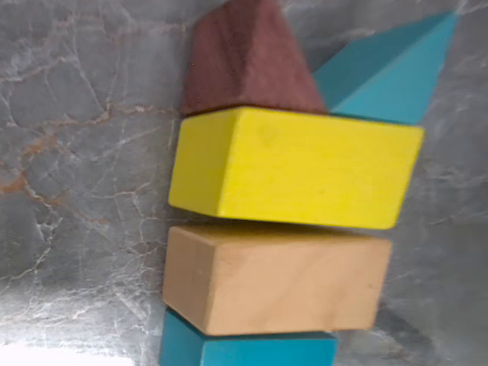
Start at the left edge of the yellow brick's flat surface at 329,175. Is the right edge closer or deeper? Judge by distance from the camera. deeper
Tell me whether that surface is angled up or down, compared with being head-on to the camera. down
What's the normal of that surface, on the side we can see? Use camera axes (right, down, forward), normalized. x=0.60, y=0.19, z=-0.78
